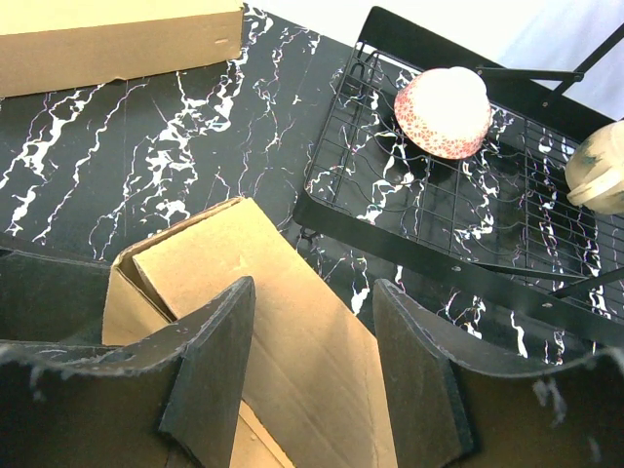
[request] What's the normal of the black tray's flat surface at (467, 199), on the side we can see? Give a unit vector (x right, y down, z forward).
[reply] [0.25, -0.43, -0.87]
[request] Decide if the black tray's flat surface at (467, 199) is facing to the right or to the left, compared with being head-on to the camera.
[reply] right
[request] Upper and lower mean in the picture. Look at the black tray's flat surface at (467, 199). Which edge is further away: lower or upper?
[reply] upper
